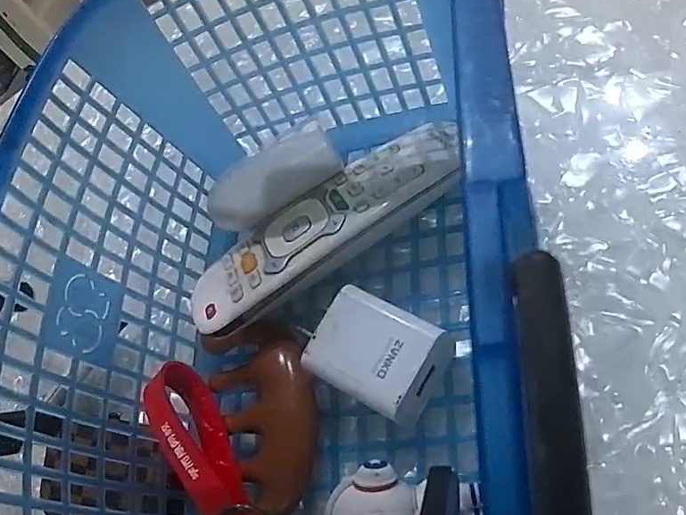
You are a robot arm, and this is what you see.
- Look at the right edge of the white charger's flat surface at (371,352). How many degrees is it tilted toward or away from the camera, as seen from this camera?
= 21 degrees toward the camera
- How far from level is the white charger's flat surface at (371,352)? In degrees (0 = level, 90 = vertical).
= 4 degrees
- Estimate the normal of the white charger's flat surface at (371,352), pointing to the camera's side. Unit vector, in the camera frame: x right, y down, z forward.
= x=-0.38, y=-0.39, z=-0.84
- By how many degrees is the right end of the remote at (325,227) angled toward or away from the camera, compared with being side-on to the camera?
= 1 degree away from the camera
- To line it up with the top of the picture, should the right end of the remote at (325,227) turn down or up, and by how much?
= Turn it 35 degrees down
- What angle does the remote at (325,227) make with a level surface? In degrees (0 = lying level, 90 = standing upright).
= 5 degrees
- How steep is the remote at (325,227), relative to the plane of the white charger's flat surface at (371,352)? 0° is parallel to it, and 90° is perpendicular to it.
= 6 degrees
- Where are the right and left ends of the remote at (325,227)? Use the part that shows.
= (463,139) and (194,324)
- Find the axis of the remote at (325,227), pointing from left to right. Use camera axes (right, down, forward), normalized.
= x=0.83, y=-0.56, z=0.01
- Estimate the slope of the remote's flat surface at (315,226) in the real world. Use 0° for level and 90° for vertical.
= 5 degrees
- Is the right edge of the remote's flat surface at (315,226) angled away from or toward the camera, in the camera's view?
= Toward the camera
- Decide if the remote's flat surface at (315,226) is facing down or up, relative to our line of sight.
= Up
